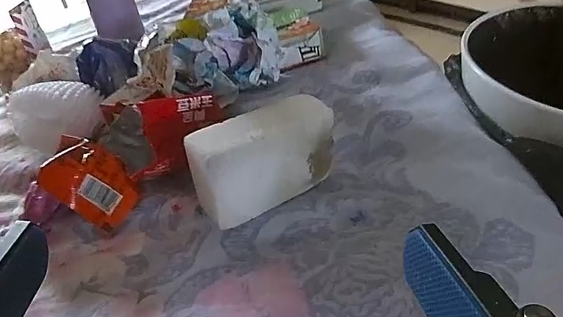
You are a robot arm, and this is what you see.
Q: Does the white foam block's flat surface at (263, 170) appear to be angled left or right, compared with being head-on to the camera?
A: Right.
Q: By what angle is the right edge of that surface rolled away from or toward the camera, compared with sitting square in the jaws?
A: Away by 16 degrees.
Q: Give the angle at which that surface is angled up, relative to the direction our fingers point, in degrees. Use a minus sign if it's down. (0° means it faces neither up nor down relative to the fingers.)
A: -7
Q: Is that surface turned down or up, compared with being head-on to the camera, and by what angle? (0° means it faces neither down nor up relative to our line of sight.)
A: Down by 32 degrees.
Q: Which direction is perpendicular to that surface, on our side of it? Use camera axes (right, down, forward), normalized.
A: [0.39, 0.47, -0.79]
